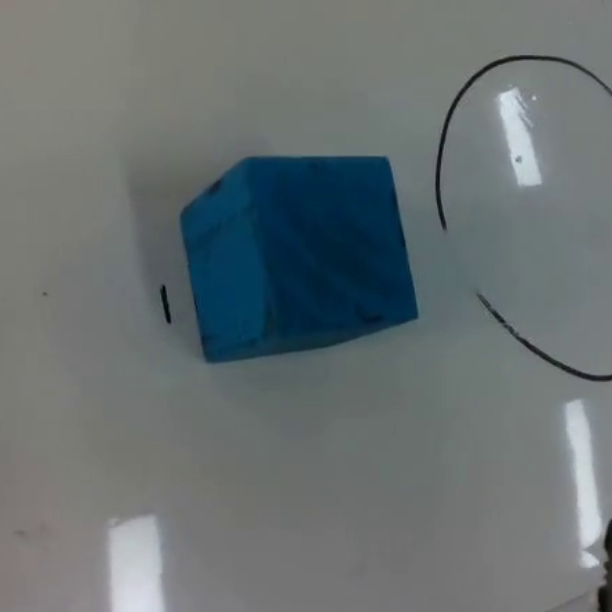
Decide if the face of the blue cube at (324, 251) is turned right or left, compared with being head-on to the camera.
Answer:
right
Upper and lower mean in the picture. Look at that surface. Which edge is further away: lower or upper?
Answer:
the upper edge
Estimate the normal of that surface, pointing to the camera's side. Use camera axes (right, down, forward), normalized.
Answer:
(0.44, -0.22, -0.87)
